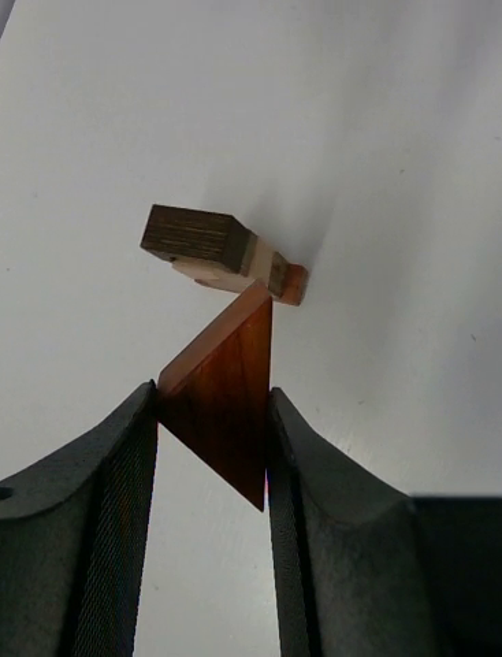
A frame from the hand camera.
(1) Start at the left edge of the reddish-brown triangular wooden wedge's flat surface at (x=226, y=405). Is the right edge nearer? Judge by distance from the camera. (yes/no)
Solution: no
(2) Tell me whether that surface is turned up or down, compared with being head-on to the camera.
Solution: down
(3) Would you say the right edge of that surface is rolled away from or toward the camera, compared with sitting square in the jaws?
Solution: away from the camera
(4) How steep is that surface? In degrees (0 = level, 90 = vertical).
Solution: 44°
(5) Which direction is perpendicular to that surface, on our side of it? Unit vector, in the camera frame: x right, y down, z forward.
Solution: x=0.22, y=0.30, z=-0.93
